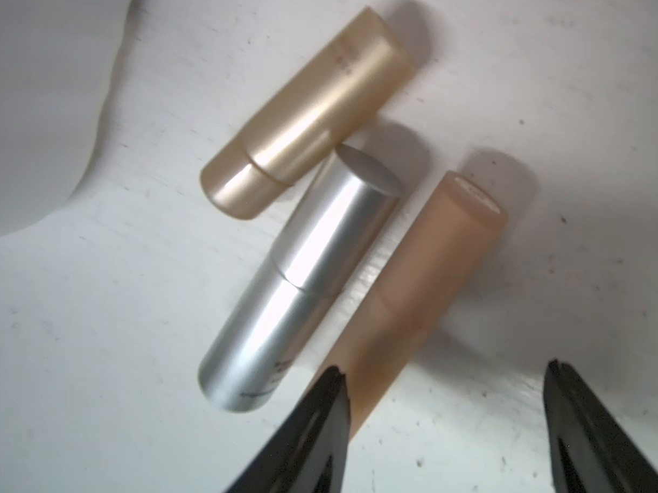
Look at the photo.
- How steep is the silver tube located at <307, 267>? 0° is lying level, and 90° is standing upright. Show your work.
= Ends: lower <218, 406>; upper <375, 159>
Axis, upper to lower (right, down, forward): [-0.48, 0.74, 0.46]
Up: [-0.39, 0.28, -0.88]
Result: 0 degrees
